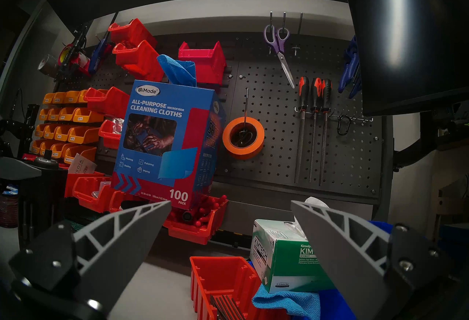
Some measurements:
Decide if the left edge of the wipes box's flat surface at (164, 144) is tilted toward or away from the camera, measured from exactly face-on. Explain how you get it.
Normal (right, down, forward): (-0.07, -0.03, -1.00)
Result: away
